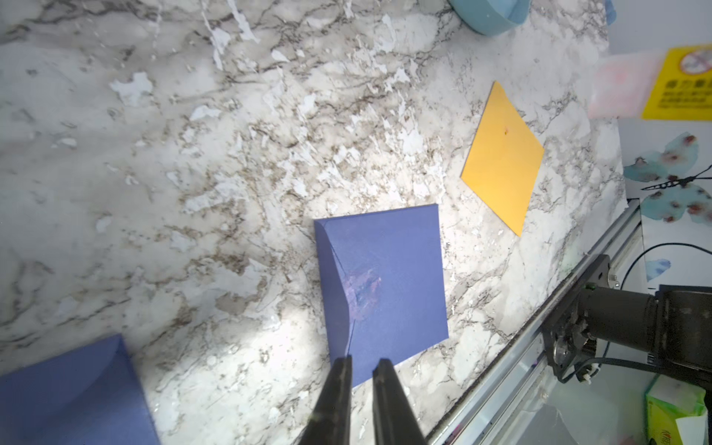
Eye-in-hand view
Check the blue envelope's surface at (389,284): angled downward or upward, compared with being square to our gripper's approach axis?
Up
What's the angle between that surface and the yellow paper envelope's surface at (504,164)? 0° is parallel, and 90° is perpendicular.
1°
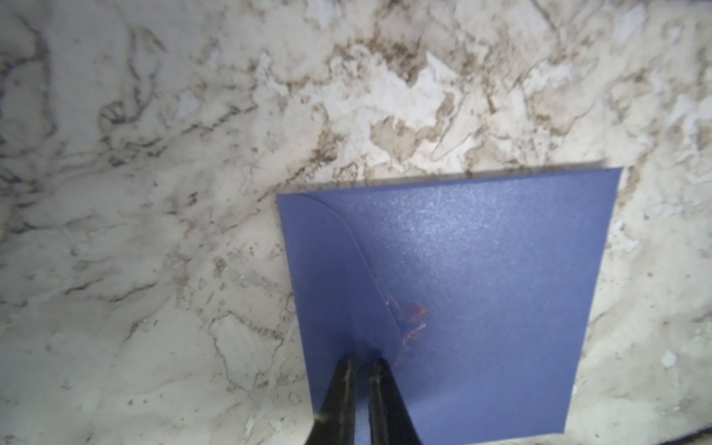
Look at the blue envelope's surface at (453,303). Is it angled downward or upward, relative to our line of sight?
Down
